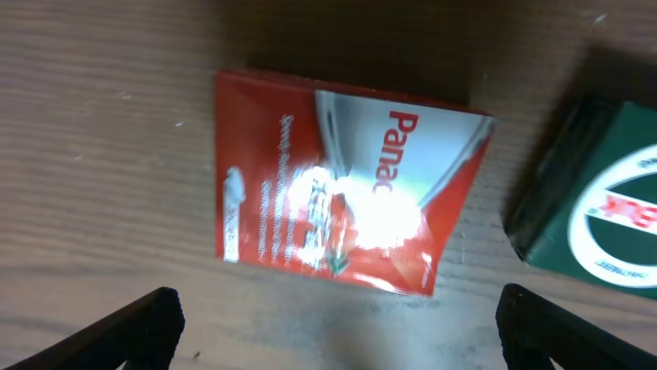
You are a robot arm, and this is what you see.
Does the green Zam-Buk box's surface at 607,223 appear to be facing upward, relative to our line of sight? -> nope
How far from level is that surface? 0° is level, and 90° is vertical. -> 2 degrees
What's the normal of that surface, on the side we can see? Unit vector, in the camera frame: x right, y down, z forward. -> (-0.14, 0.41, -0.90)
